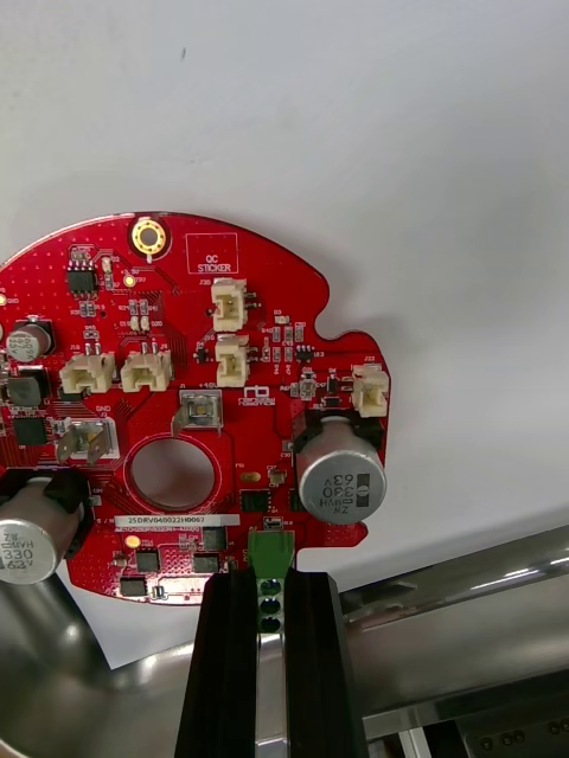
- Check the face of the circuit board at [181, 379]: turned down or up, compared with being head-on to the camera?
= down
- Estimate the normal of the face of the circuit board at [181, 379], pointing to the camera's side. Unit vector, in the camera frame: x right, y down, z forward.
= [0.07, 0.39, -0.92]
